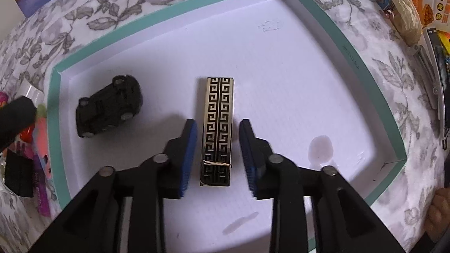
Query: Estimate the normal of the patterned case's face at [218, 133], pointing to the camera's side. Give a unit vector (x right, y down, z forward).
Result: [0.03, -0.19, -0.98]
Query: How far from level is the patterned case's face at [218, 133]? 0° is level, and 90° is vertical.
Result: 3°
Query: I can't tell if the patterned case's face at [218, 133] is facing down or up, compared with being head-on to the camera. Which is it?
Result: up
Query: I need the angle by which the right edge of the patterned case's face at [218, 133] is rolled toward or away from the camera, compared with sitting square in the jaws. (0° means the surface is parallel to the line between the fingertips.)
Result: toward by 1°
